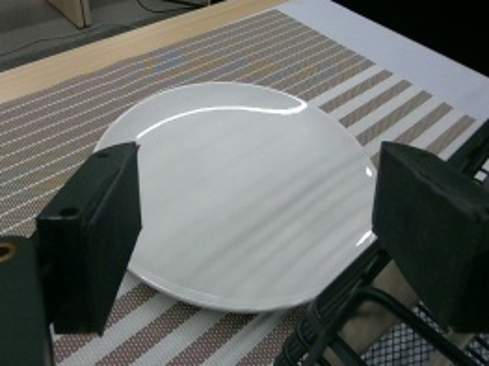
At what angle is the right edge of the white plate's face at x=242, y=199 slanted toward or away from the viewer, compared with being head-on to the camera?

8° away

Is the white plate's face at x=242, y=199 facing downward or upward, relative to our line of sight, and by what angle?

38° up

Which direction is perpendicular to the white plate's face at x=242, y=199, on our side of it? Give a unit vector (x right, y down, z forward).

x=0.11, y=-0.64, z=-0.76

